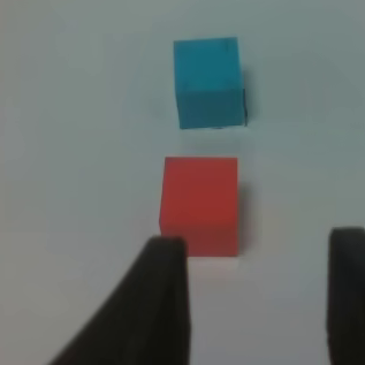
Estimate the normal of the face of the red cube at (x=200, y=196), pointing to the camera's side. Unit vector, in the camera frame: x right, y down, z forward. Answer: (-0.06, -0.46, -0.89)
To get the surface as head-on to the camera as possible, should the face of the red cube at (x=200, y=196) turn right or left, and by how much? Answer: turn it right by 3°
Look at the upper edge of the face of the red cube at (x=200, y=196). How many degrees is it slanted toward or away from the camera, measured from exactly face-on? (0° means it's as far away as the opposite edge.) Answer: away by 26°
